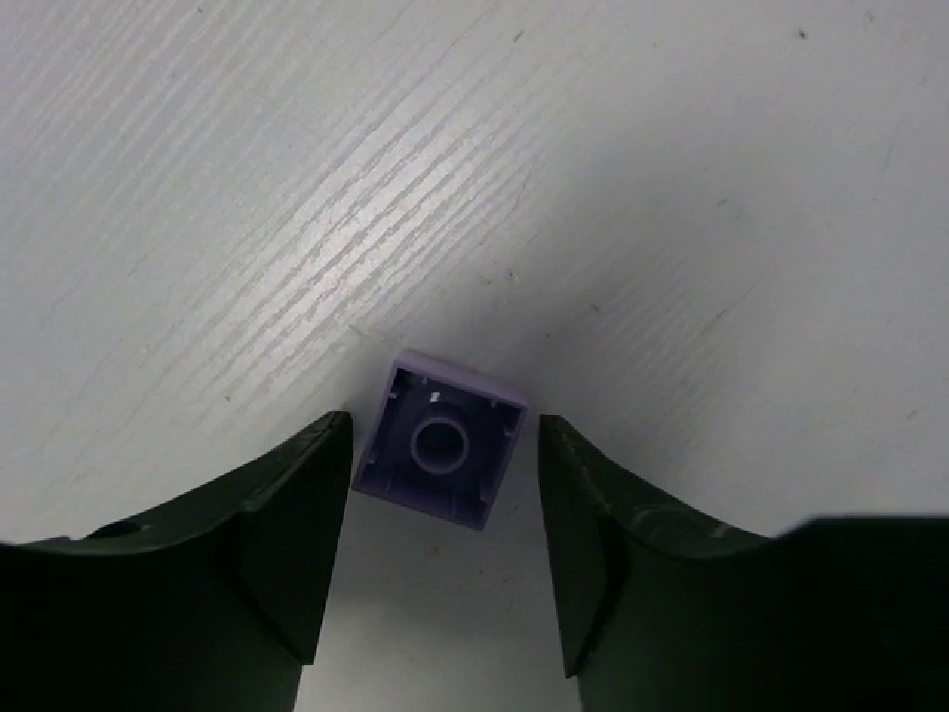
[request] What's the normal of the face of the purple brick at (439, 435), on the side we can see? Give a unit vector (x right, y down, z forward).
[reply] (0.02, 0.14, -0.99)
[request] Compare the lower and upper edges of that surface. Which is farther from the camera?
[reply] The lower edge.
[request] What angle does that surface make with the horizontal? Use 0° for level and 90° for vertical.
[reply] 1 degree.
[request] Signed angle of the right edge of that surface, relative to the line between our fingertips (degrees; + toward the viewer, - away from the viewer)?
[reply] -1
